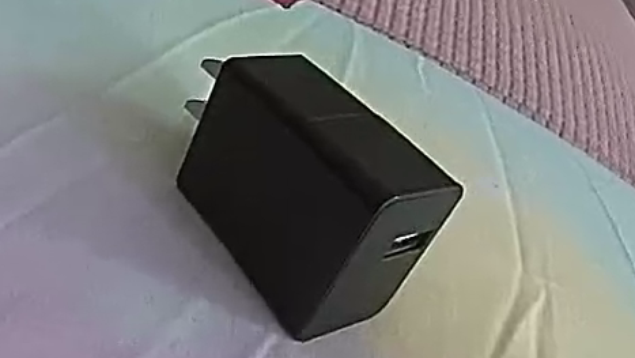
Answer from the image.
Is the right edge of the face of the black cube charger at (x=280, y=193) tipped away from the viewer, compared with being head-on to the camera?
nope
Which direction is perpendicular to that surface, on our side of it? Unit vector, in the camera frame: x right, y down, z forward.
(-0.66, 0.06, -0.75)
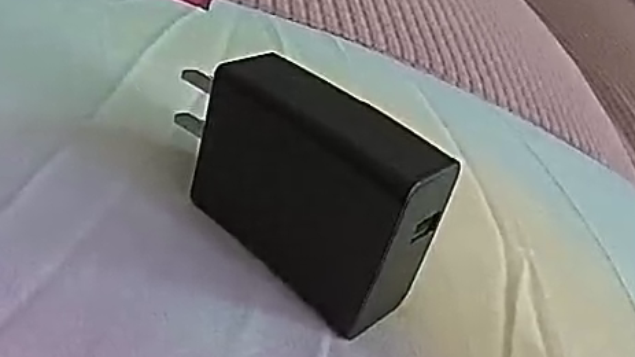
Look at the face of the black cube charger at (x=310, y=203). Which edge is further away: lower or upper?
the lower edge
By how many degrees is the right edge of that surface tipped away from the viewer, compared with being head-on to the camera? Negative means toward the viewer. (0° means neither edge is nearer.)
-33
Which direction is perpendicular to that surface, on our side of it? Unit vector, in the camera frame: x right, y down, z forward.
(-0.52, 0.18, -0.83)
